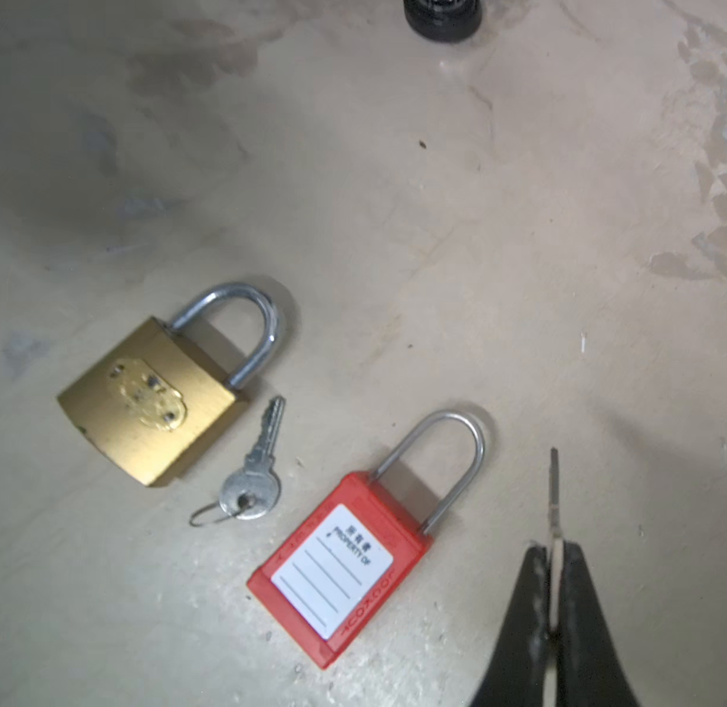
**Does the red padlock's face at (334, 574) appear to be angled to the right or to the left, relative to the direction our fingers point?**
Right.

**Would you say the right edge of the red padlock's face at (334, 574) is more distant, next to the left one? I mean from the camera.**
Nope.

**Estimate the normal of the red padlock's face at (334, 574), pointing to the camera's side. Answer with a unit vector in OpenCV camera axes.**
(-0.30, -0.25, -0.92)

